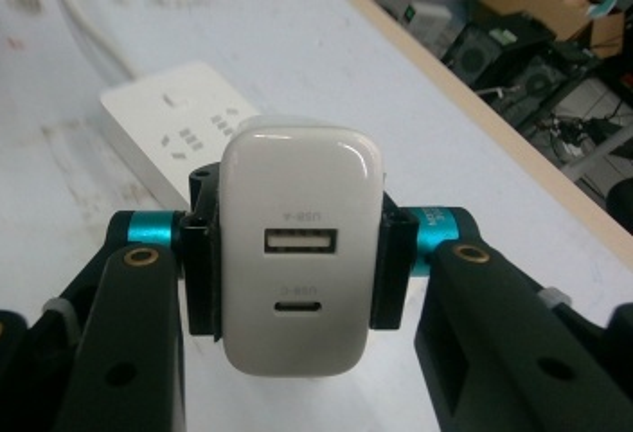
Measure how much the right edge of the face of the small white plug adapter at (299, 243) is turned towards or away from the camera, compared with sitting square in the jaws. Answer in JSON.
{"direction": "towards", "degrees": 2}
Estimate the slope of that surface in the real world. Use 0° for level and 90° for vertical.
50°
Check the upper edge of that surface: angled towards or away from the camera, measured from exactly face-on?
Towards
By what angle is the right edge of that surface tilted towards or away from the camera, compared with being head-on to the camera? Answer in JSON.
{"direction": "away", "degrees": 6}
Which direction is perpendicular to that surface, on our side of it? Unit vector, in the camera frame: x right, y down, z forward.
(0.14, 0.25, -0.96)
